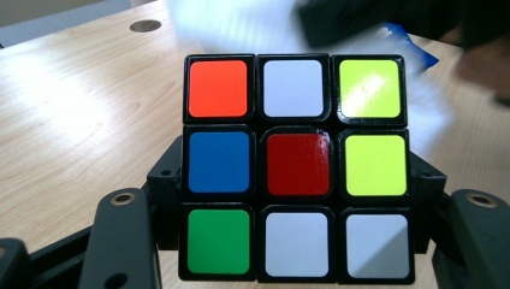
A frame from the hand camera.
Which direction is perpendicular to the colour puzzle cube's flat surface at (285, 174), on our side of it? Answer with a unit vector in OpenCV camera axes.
x=-0.06, y=-0.07, z=-1.00
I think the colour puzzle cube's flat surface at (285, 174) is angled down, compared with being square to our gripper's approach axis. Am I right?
no
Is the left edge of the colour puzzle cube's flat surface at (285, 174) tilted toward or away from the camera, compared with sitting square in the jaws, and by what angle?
away from the camera by 3 degrees
